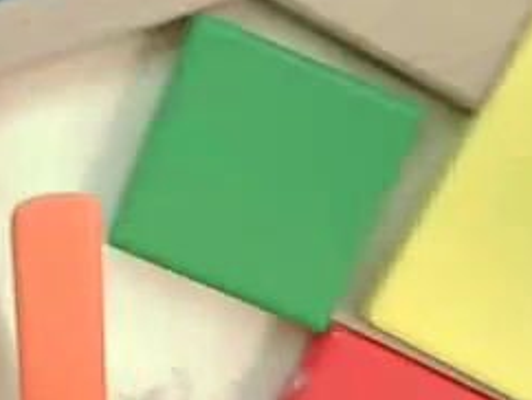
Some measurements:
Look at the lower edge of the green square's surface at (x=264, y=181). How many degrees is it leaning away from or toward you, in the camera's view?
5° away
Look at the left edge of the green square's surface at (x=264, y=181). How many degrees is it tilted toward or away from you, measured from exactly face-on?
5° toward
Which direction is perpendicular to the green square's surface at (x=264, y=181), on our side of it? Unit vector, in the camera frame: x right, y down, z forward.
[0.09, 0.10, -0.99]
